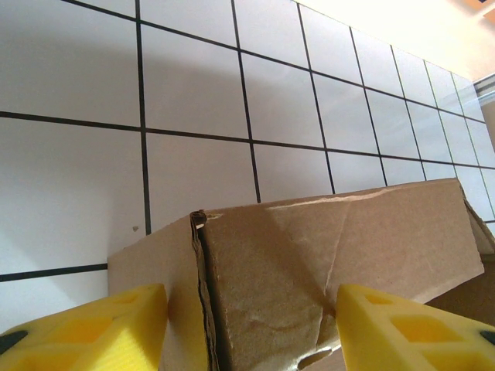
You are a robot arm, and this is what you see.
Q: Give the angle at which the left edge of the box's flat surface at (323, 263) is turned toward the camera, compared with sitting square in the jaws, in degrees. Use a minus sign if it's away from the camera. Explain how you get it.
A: Normal (right, down, forward): [0.52, -0.32, -0.79]
Line between the fingertips: [1.00, 0.00, 0.00]
Result: 32
